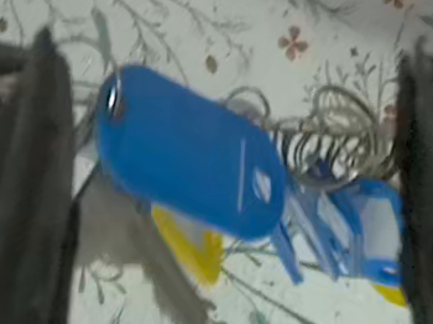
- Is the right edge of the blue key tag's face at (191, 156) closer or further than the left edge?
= further
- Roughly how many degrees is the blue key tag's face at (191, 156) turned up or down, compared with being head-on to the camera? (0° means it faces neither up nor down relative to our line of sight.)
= up by 9°
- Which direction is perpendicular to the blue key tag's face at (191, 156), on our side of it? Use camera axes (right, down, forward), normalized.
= x=0.68, y=-0.11, z=-0.73
